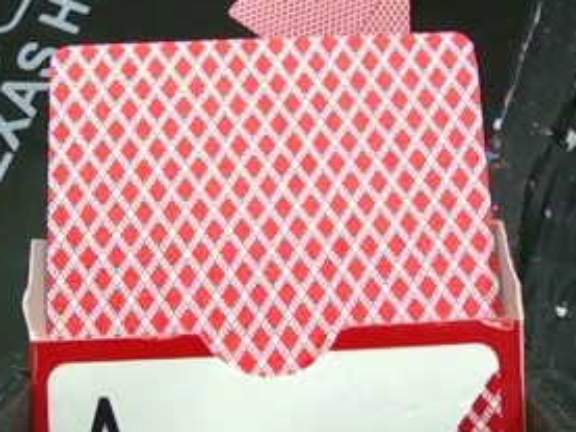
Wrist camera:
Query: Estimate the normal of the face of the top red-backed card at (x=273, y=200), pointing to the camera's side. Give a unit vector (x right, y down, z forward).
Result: x=0.01, y=-0.32, z=-0.95
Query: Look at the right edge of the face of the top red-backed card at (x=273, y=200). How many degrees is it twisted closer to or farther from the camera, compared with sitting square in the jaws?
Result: 0°
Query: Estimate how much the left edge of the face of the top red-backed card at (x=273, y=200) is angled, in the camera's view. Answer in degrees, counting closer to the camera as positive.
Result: -1
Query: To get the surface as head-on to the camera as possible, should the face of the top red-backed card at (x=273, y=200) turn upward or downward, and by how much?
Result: Turn it downward by 20°
